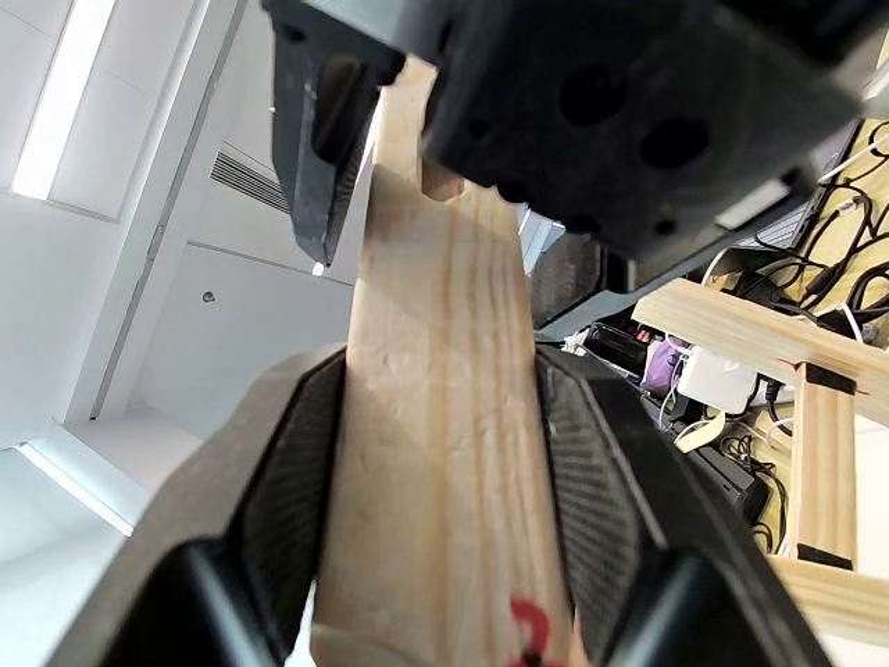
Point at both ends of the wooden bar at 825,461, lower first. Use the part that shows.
824,563 and 824,365
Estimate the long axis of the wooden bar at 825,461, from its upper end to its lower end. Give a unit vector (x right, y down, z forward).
[-0.35, 0.83, -0.43]
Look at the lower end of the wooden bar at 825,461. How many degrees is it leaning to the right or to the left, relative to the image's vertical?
0°
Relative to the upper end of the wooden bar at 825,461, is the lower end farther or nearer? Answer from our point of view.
nearer
